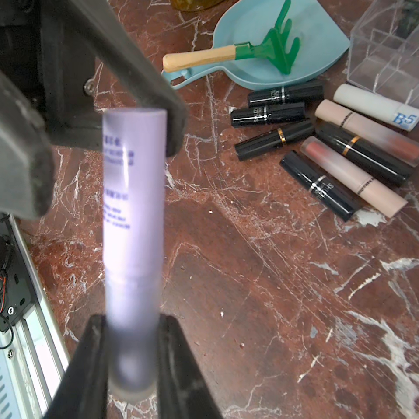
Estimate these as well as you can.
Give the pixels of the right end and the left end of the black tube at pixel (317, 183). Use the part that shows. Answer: (354, 214) and (285, 155)
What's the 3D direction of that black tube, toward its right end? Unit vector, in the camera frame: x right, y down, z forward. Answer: [0.61, 0.71, -0.36]
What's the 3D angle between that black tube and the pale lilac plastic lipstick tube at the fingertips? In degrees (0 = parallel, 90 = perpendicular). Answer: 60°.
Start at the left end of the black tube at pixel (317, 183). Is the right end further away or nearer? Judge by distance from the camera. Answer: Nearer.
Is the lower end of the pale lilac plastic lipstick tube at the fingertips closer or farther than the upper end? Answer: Farther.
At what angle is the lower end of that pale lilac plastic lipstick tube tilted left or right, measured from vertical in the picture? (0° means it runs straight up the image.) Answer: 1° left.
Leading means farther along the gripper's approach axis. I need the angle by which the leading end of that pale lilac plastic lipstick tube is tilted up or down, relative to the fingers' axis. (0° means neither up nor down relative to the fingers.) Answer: 75° up.
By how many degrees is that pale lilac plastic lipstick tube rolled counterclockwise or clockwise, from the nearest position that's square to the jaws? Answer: 0°.
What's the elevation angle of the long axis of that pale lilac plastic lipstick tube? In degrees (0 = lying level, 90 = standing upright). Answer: 31°.
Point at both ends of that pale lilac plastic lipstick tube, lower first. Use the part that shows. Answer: (131, 400) and (133, 108)
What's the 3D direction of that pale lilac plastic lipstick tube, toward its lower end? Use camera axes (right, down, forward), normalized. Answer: [-0.08, 0.94, 0.34]
